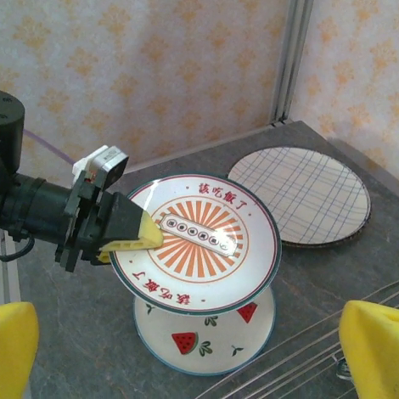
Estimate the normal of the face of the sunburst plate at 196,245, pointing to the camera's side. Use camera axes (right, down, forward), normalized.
x=0.09, y=-0.63, z=-0.77

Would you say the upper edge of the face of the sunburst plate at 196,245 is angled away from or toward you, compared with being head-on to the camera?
away

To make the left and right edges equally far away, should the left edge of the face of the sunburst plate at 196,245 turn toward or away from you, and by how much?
turn it 6 degrees away from me

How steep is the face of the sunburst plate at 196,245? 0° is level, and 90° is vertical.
7 degrees

